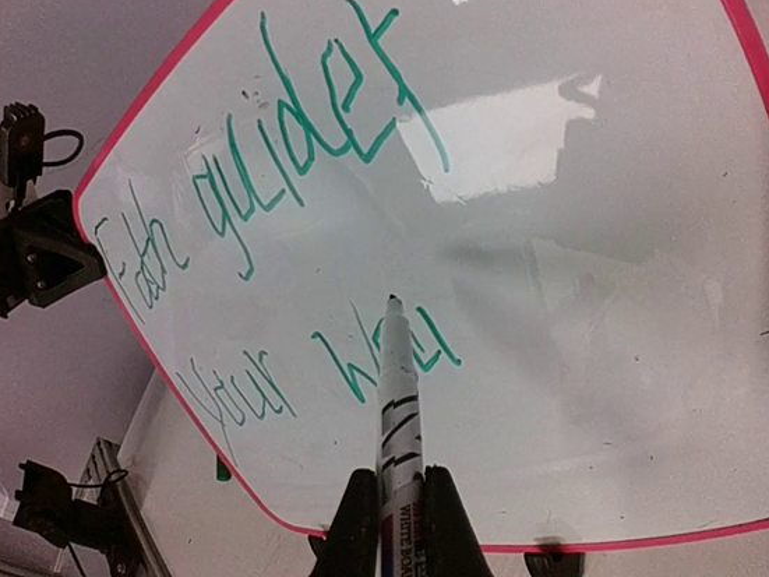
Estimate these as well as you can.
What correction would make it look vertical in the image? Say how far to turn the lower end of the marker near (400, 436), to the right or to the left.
turn it 2 deg to the left
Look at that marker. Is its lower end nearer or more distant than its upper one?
nearer
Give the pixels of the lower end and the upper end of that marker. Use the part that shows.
(405, 576) and (395, 295)
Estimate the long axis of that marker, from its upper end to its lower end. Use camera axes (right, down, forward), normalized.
x=0.00, y=0.54, z=-0.84
